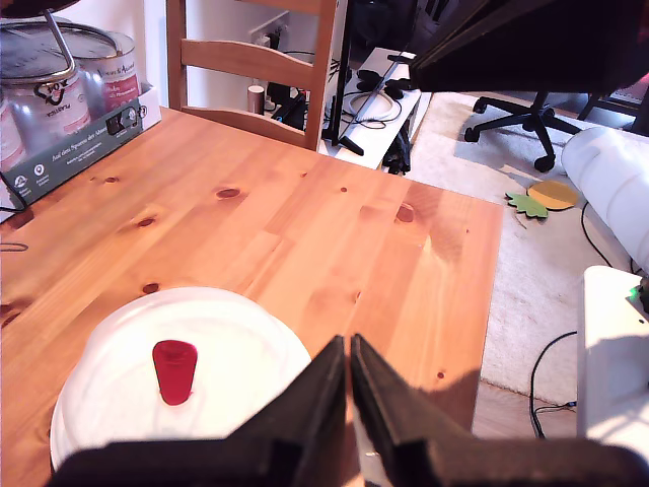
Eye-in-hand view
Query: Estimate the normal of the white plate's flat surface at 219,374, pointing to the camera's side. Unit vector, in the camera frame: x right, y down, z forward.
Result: [0.11, -0.71, -0.70]
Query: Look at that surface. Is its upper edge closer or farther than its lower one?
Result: farther
